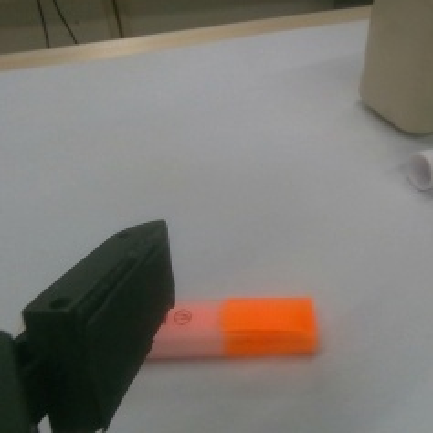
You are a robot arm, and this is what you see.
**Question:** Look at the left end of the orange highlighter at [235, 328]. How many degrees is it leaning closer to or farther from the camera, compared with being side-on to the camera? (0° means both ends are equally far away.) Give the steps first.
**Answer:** Ends: left [149, 335]; right [316, 322]
Axis, right to left (right, down, forward): x=-1.00, y=0.05, z=0.08
Result: 3 degrees farther

